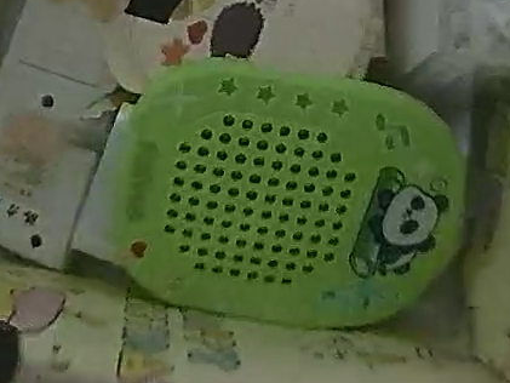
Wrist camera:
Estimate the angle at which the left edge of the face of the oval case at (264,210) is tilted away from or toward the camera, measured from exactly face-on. 1° toward the camera
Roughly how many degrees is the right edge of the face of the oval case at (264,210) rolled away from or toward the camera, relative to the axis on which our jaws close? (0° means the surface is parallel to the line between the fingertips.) 2° away from the camera
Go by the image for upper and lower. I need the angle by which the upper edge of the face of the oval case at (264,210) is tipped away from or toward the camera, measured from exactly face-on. 23° toward the camera
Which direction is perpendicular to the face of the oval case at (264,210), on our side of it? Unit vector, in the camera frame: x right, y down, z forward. x=0.01, y=0.37, z=-0.93
